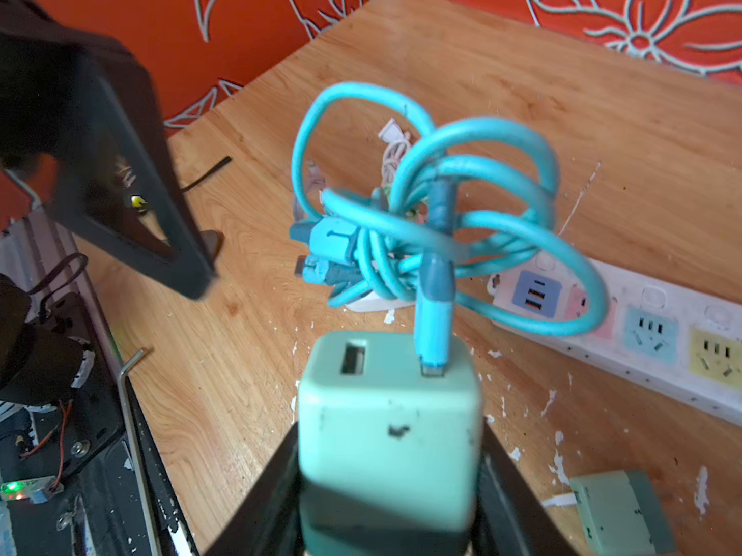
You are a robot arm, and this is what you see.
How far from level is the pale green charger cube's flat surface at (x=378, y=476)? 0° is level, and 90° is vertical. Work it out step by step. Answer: Normal (right, down, forward): [-0.06, 0.28, -0.96]
Up: [-0.21, -0.46, -0.86]
Result: 44 degrees.
